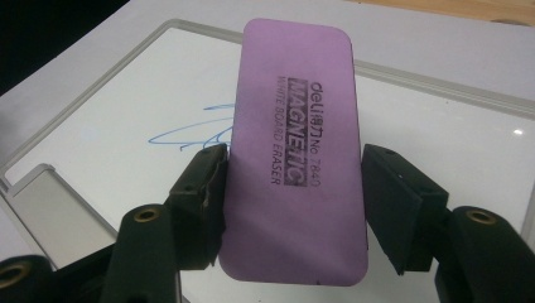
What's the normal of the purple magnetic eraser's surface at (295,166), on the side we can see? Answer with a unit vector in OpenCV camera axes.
[0.03, -0.32, -0.95]
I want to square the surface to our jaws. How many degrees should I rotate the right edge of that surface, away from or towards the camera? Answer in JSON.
{"turn": "towards", "degrees": 1}
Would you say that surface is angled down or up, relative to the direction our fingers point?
Up
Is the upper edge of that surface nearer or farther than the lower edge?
Farther
